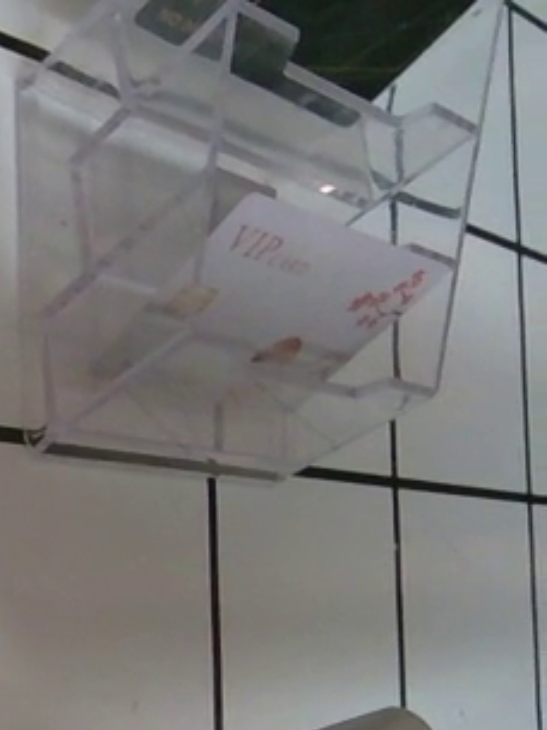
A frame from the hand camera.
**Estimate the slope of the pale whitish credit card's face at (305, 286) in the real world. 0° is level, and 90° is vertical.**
58°

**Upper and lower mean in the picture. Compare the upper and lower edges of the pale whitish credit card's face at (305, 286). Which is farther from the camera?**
The lower edge

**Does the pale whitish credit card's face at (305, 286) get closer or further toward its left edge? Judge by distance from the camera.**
Closer

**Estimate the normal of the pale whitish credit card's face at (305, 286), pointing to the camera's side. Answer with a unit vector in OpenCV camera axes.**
[0.50, 0.72, -0.47]

